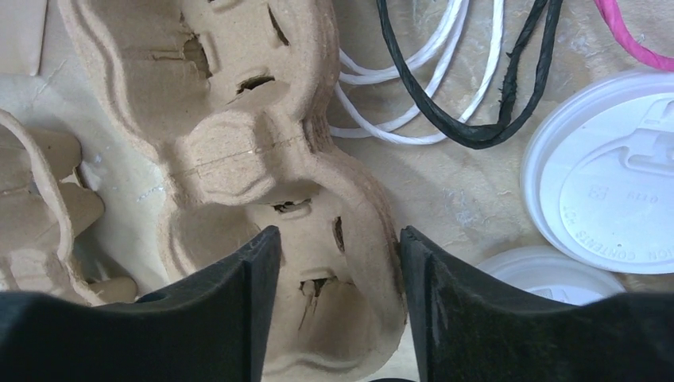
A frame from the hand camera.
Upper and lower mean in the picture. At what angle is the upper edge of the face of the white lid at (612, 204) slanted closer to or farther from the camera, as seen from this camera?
Closer by 21 degrees
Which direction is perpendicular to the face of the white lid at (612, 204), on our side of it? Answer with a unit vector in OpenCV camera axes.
(-0.38, 0.32, -0.87)
